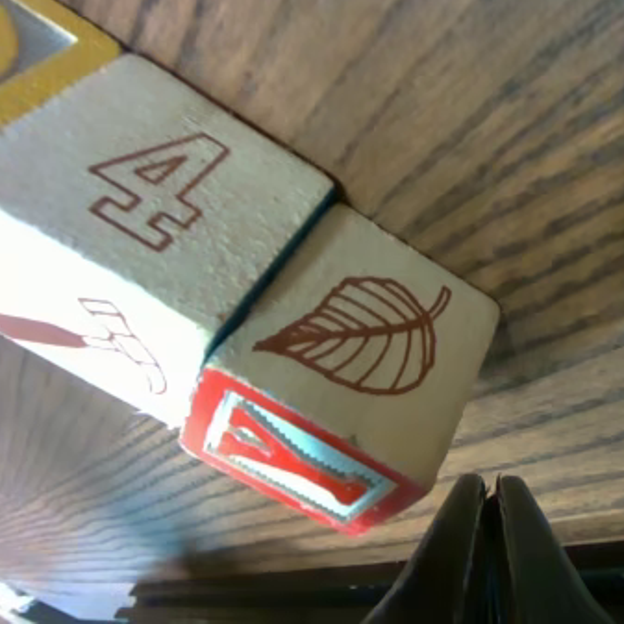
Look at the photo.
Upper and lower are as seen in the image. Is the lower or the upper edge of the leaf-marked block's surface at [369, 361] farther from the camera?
upper
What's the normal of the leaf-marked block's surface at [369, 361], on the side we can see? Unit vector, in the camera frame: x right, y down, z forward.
[0.17, -0.42, -0.89]
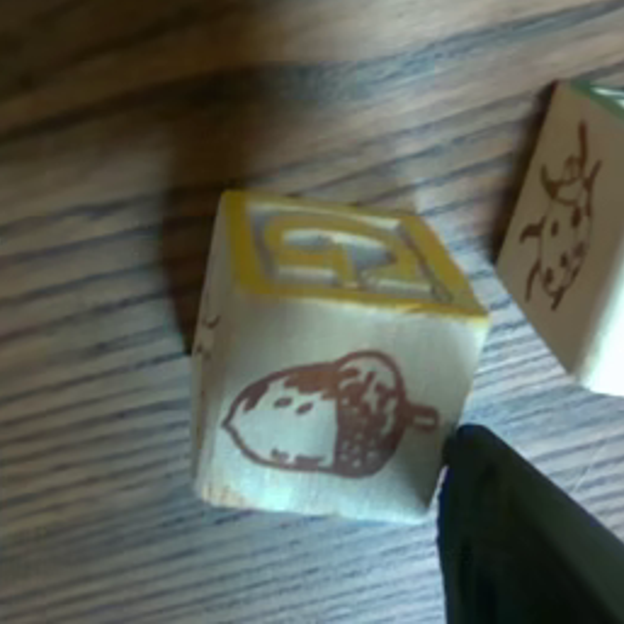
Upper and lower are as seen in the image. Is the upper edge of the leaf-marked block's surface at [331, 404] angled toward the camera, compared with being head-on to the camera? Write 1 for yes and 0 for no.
1
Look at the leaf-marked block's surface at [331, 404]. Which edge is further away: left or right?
right
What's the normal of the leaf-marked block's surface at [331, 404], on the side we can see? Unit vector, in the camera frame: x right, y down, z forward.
[0.14, 0.41, -0.90]
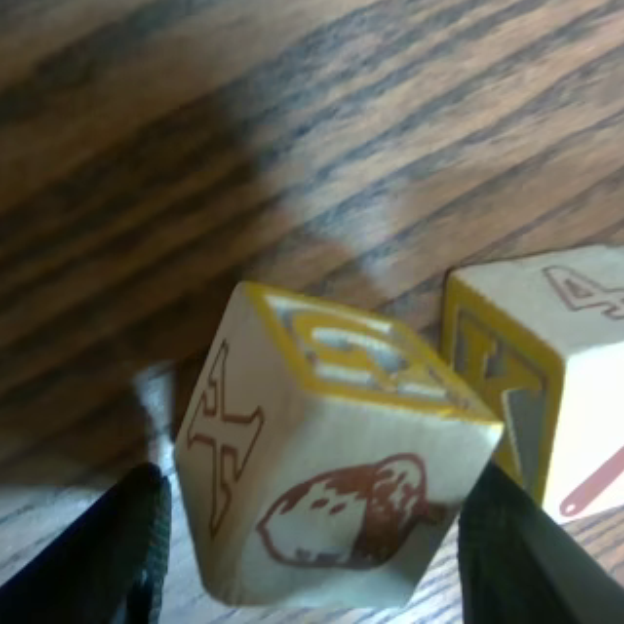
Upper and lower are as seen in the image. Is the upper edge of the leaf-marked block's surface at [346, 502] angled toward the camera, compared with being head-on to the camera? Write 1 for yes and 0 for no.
1
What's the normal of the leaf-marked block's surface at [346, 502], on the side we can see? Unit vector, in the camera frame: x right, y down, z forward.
[0.26, 0.38, -0.89]
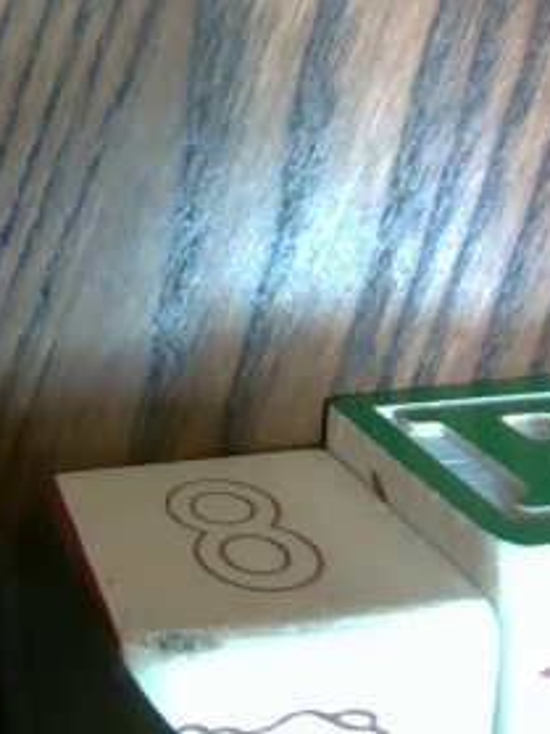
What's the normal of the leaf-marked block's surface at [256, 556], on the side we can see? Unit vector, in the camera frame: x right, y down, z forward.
[0.06, -0.91, -0.41]
